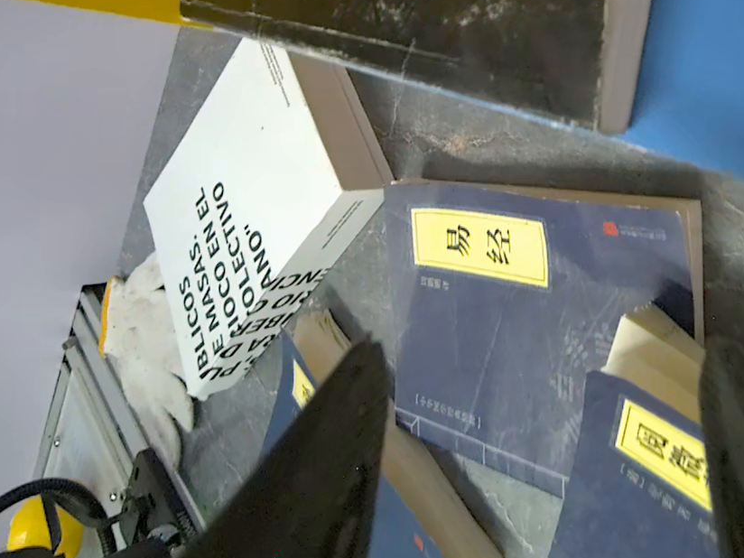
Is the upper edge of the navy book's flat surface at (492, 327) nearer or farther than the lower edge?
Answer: nearer
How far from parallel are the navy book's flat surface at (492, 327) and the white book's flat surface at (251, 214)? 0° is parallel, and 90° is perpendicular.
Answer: 2°
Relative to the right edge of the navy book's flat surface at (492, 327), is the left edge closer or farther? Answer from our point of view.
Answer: farther
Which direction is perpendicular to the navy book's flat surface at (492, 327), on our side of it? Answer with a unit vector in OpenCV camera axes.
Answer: x=-0.77, y=0.18, z=-0.62
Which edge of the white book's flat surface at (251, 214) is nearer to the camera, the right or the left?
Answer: right
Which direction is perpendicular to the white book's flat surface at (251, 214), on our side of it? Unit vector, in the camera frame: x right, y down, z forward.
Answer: x=-0.78, y=0.14, z=-0.62
